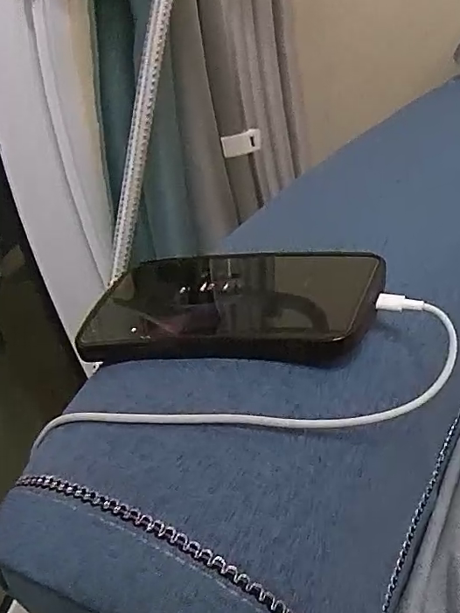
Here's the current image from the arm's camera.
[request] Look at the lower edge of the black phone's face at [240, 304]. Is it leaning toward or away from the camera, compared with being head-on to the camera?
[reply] toward
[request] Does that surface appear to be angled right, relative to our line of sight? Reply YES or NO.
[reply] NO
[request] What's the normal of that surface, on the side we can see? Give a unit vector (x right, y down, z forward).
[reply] x=-0.23, y=-0.80, z=-0.56
